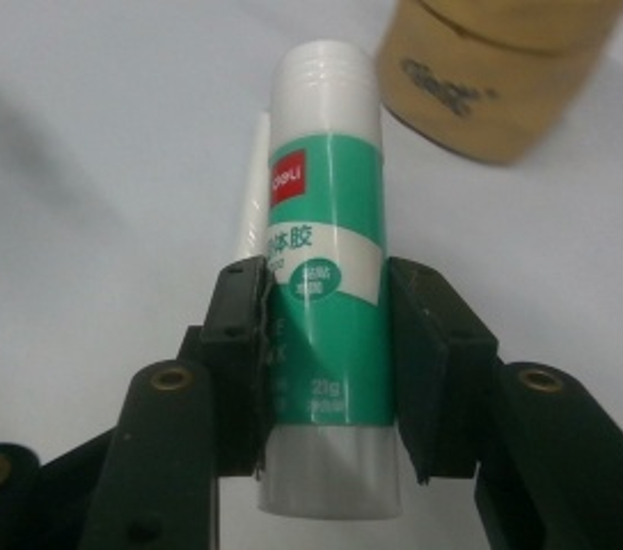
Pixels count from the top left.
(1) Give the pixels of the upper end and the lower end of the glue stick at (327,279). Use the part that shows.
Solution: (326,41) and (327,519)
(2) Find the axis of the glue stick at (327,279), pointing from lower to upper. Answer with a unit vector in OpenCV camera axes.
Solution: x=0.01, y=-0.95, z=0.32
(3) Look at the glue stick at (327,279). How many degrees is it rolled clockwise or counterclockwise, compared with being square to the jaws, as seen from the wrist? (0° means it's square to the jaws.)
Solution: 2° clockwise
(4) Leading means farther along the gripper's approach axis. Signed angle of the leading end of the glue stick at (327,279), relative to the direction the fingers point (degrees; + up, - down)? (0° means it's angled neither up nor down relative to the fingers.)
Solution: 53
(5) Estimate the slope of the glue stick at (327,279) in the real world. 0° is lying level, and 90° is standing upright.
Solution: 8°
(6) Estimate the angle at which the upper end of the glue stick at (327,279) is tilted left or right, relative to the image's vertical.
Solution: 0°
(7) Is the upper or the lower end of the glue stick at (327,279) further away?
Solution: The upper end
